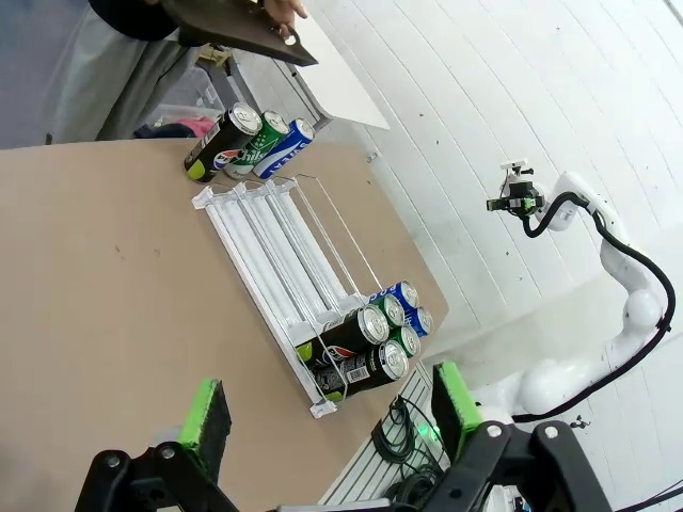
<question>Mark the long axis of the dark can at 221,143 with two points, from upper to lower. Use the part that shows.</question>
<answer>255,111 and 189,178</answer>
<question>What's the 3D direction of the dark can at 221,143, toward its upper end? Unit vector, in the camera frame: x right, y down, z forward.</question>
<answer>[0.75, -0.47, -0.46]</answer>
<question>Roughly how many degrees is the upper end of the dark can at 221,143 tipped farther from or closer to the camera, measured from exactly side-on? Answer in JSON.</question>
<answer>{"direction": "closer", "degrees": 31}</answer>
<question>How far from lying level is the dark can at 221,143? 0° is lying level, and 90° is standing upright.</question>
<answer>86°</answer>
